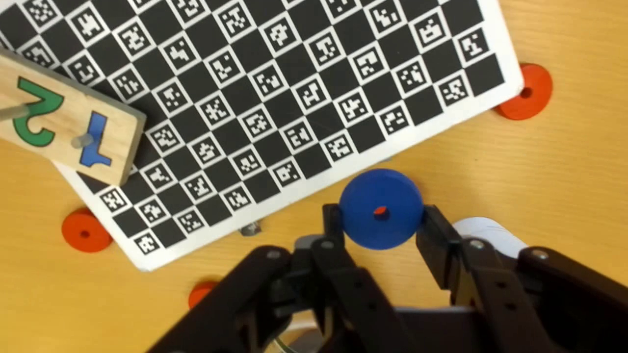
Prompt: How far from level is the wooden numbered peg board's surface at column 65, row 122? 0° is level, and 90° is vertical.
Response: 3 degrees

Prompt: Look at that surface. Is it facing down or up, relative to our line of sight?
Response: down

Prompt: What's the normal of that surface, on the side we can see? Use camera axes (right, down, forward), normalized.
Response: x=-0.05, y=0.37, z=-0.93

